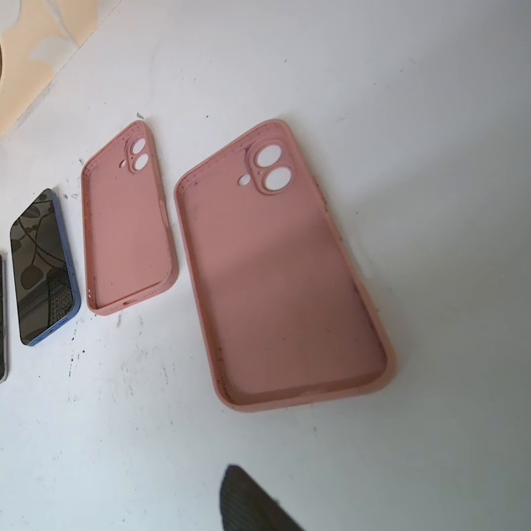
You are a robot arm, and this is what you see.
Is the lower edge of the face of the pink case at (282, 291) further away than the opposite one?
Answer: Nope
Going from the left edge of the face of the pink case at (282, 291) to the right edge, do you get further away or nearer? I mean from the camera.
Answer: Nearer
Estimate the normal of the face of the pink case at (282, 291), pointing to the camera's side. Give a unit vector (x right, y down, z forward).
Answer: (-0.29, -0.38, -0.88)
